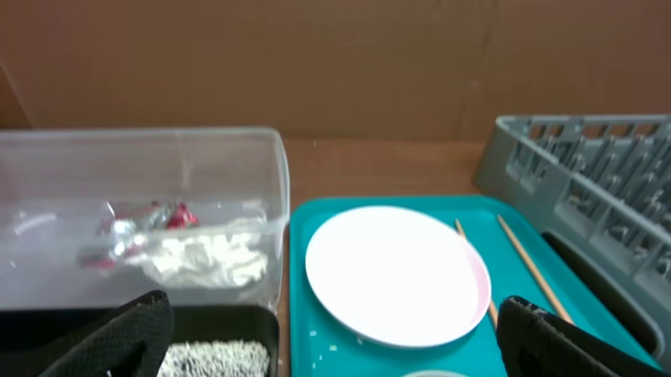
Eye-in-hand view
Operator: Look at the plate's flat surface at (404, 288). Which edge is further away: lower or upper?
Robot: Upper.
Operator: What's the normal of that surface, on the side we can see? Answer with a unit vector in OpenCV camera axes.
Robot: x=0.07, y=-0.82, z=-0.57
